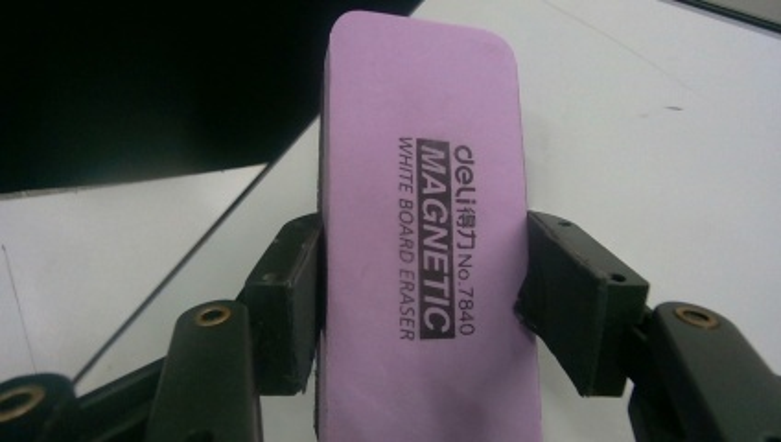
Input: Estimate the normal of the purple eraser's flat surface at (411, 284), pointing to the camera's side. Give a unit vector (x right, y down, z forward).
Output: (0.21, -0.11, -0.97)
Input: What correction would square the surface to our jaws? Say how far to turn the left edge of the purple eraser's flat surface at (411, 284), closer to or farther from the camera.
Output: turn it farther from the camera by 11°
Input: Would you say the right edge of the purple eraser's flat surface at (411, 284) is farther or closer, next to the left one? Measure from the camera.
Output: farther
